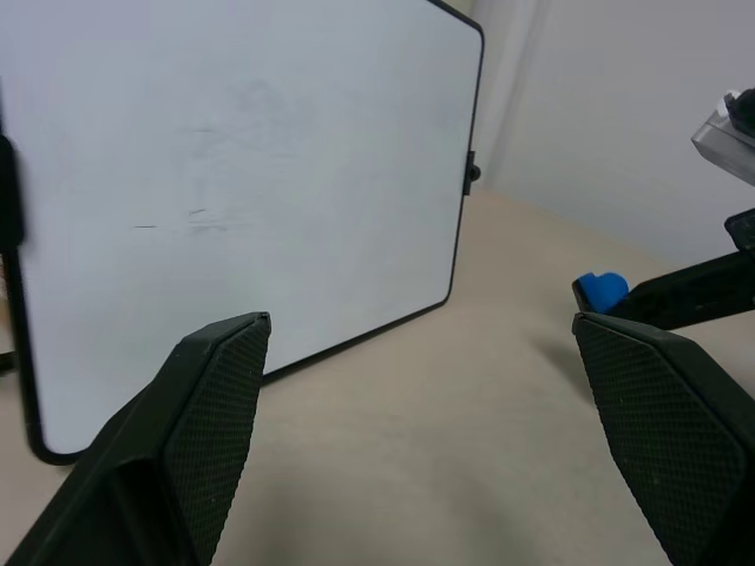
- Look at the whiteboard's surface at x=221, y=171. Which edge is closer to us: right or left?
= The left edge.
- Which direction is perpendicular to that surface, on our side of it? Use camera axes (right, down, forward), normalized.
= (0.77, 0.25, -0.58)
